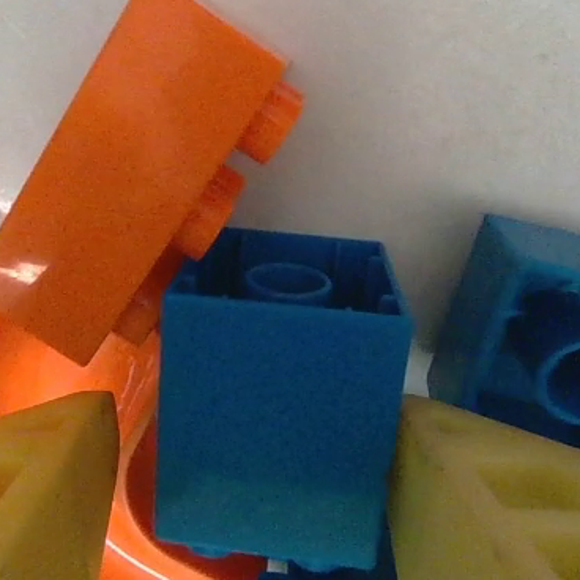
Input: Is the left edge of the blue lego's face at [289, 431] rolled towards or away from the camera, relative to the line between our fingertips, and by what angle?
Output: 3 deg away.
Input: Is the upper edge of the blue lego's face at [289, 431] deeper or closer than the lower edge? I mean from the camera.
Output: Closer.
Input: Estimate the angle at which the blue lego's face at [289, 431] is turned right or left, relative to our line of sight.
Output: 1 deg right.
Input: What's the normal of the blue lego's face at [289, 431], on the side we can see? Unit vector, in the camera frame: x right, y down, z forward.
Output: x=0.02, y=0.33, z=-0.94
